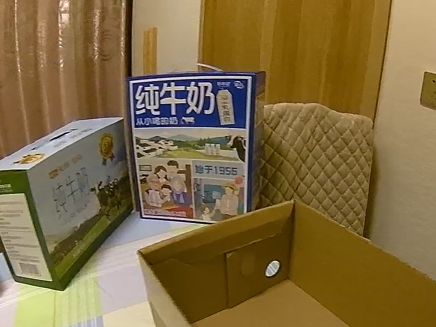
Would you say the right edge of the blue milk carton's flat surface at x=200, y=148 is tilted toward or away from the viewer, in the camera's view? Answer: Toward the viewer.
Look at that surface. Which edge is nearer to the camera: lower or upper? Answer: The upper edge.
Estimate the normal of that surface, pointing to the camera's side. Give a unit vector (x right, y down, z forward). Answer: x=-0.28, y=0.31, z=-0.91
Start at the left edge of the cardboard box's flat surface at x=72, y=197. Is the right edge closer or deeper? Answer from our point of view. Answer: Deeper.
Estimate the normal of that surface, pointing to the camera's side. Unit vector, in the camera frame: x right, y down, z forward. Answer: x=0.96, y=0.07, z=-0.27
